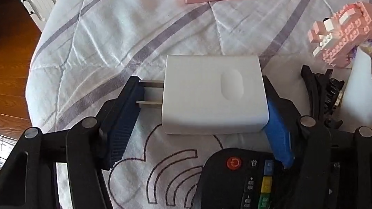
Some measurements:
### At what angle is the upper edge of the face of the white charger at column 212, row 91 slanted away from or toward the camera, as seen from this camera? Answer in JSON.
{"direction": "away", "degrees": 23}

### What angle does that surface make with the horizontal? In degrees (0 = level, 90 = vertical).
0°

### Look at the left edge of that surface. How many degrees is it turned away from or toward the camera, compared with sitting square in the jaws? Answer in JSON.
{"direction": "none", "degrees": 0}

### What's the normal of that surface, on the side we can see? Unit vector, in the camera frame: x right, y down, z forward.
(-0.03, -0.34, -0.94)

